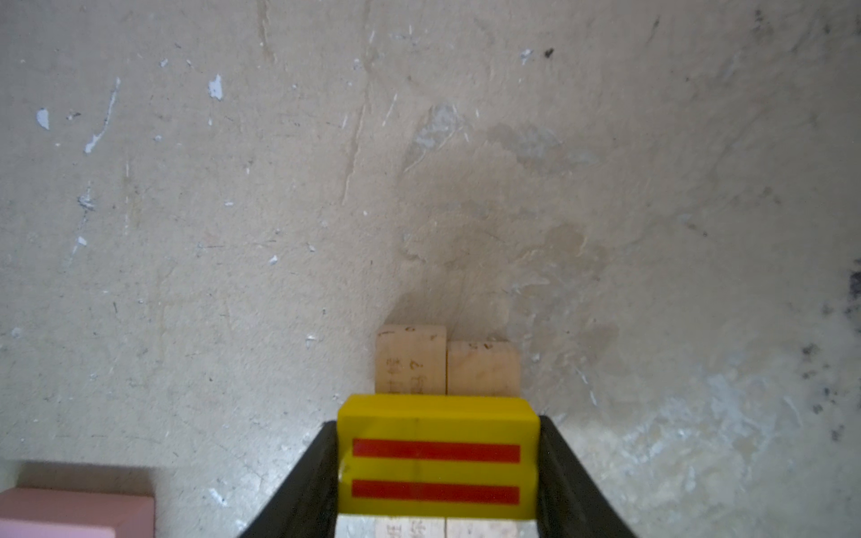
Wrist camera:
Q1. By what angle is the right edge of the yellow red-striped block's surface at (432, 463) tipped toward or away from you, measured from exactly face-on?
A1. 1 degree away

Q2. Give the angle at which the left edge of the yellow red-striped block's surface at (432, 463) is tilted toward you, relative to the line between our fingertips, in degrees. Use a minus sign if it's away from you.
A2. -1

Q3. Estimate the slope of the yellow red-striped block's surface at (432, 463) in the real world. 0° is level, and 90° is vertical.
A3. 6 degrees

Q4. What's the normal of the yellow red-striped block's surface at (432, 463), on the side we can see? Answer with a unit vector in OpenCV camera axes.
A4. (0.00, -0.08, -1.00)

